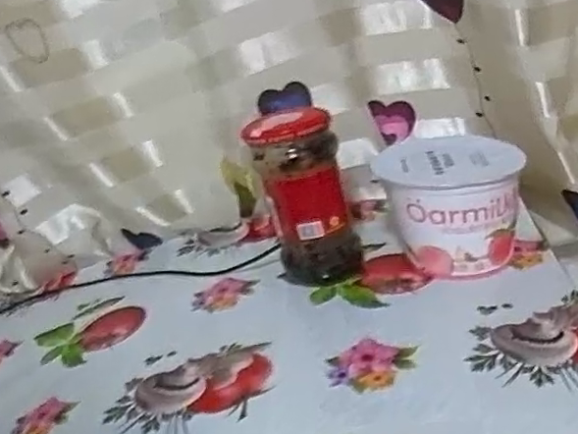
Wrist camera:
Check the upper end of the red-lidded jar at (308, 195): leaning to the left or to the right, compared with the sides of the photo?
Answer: To the left.
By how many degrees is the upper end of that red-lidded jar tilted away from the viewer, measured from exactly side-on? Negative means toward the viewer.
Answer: -21
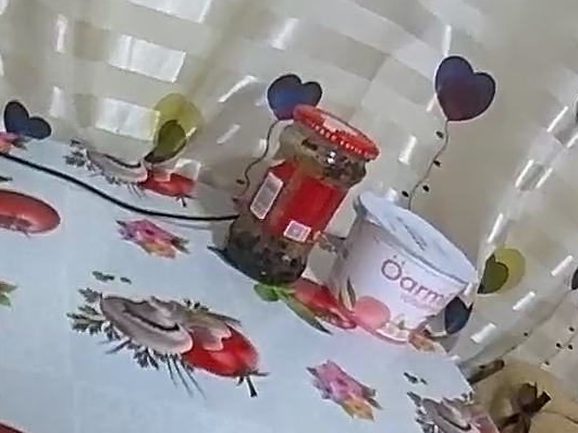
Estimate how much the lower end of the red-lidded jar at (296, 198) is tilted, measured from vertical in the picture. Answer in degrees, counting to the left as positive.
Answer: 32
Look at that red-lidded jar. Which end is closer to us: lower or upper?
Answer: The upper end.
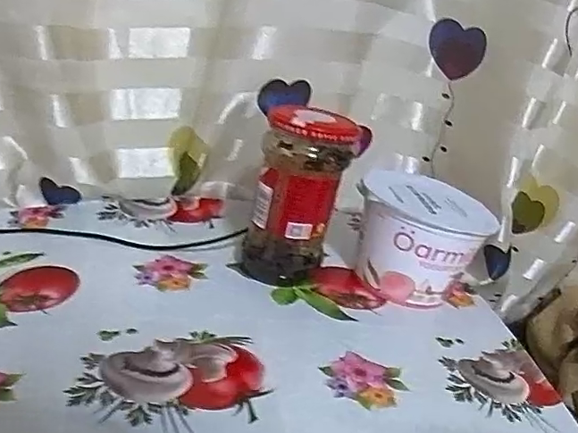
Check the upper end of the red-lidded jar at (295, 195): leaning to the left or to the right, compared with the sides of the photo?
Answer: To the right.
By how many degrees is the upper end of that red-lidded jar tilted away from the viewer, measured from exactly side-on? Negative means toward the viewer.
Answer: -22
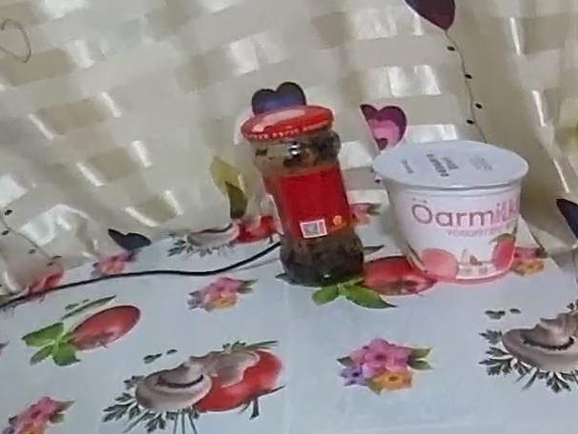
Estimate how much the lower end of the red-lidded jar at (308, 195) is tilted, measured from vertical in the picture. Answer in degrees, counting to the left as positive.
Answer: -15
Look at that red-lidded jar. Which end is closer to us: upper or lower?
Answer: The upper end.
